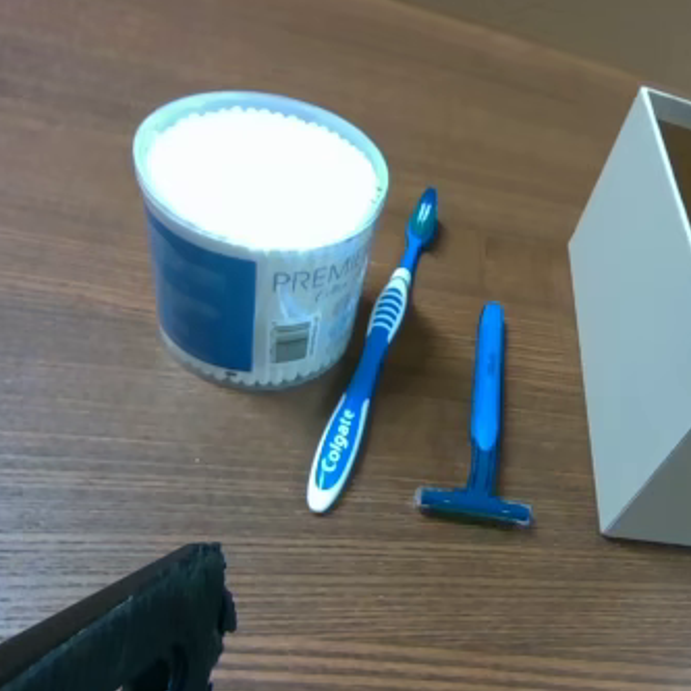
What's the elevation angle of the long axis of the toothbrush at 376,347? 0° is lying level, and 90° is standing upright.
1°
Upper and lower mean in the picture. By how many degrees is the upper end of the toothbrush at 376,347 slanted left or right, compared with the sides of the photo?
21° right
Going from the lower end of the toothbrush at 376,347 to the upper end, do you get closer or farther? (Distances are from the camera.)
farther
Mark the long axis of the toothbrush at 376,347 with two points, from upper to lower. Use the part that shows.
436,190 and 314,511
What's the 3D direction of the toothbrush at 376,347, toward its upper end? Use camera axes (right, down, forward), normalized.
[0.29, -0.70, 0.65]
